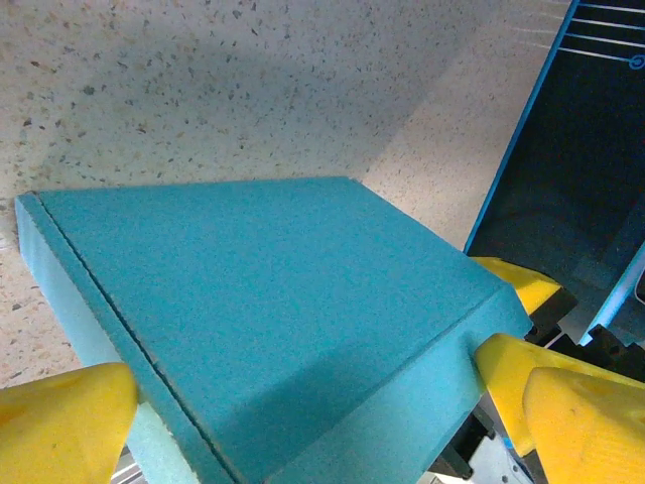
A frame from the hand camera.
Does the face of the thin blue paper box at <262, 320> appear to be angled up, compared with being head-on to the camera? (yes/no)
Yes

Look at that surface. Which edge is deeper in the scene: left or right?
Right

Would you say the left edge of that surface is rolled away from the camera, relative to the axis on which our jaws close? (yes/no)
No

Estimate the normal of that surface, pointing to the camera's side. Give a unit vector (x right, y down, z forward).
[0.32, -0.83, -0.46]

